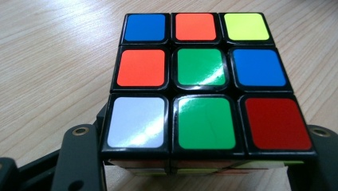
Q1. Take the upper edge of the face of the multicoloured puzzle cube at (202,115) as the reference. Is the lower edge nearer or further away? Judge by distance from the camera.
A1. Nearer.

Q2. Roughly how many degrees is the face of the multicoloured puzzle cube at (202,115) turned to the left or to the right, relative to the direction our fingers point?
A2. Left by 3 degrees.

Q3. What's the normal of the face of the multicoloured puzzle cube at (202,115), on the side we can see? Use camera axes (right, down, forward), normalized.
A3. [-0.03, -0.43, -0.90]

